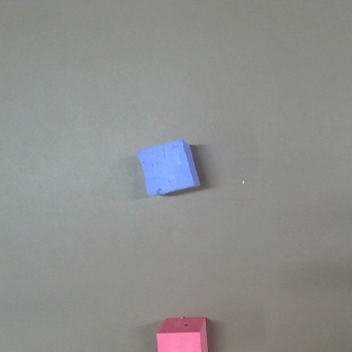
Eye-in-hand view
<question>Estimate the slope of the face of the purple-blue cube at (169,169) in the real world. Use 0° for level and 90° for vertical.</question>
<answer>1 degree</answer>
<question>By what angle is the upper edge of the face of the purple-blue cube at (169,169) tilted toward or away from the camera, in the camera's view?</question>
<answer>3 degrees away</answer>
